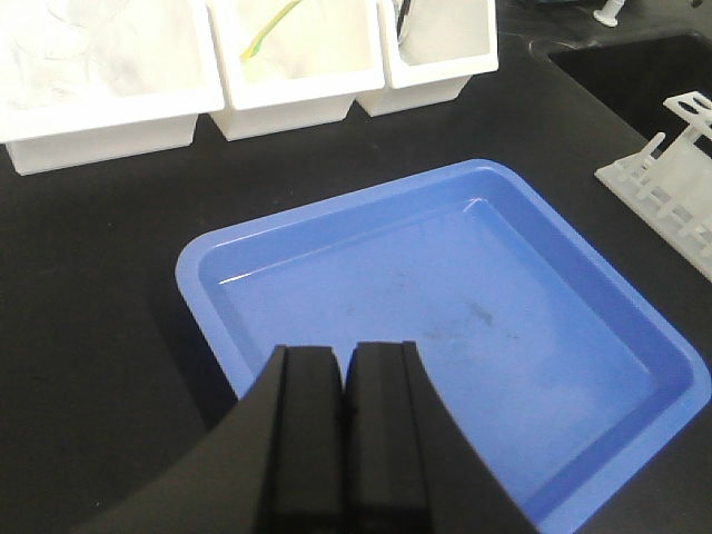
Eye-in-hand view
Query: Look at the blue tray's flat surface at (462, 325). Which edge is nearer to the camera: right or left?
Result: Left.
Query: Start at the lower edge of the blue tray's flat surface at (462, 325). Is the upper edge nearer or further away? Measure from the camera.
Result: Further away.
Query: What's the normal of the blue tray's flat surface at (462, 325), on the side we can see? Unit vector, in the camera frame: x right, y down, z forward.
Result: [0.28, -0.61, -0.74]
